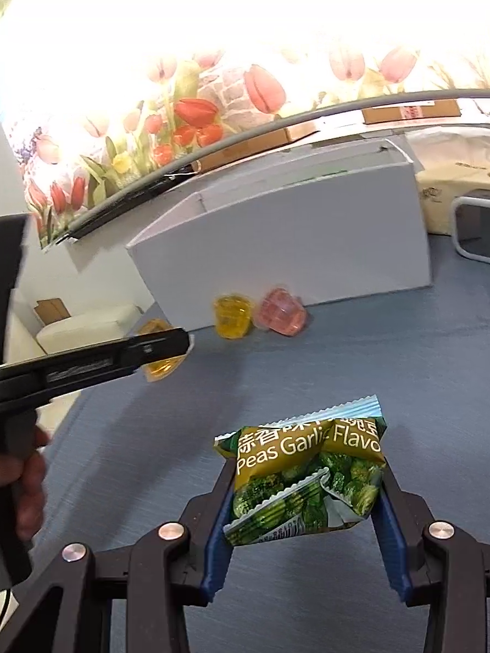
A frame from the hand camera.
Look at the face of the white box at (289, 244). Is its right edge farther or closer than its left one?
Closer.

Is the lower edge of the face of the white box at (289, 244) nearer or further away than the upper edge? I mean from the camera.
Further away.

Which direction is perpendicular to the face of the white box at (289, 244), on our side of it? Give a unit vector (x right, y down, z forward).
[-0.24, 0.60, -0.77]

